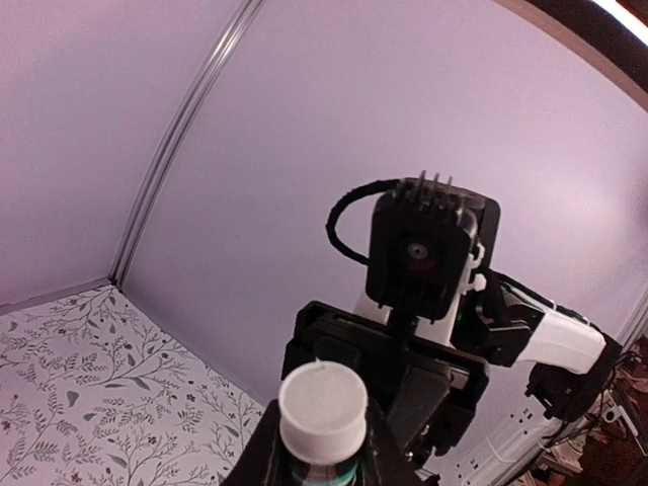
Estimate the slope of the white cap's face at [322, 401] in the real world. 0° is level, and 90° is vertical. 49°
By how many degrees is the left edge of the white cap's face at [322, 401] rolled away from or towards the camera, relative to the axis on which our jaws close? 4° away from the camera
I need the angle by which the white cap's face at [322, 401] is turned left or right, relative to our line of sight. 4° left
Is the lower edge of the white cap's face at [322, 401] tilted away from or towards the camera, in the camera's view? towards the camera
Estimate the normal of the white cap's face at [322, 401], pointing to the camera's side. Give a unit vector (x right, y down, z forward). [-0.07, -0.65, -0.76]
